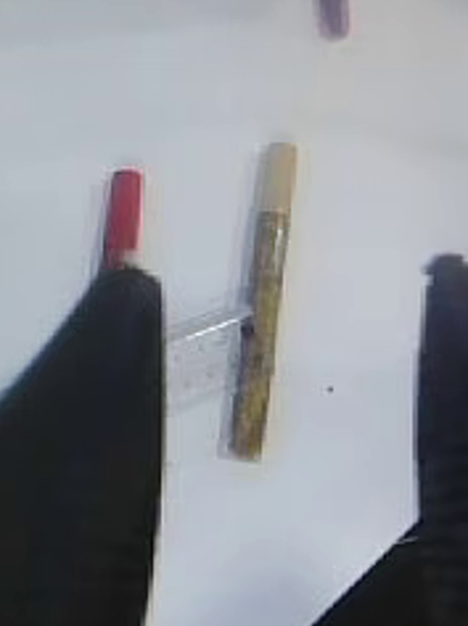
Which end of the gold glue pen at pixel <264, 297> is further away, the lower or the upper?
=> the upper end
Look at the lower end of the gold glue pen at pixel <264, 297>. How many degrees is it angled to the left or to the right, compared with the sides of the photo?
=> 7° to the left
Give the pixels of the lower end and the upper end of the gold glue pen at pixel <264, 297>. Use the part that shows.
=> <245, 460> and <282, 143>
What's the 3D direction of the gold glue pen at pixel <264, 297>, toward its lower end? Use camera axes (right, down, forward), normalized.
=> (-0.12, 0.97, -0.23)
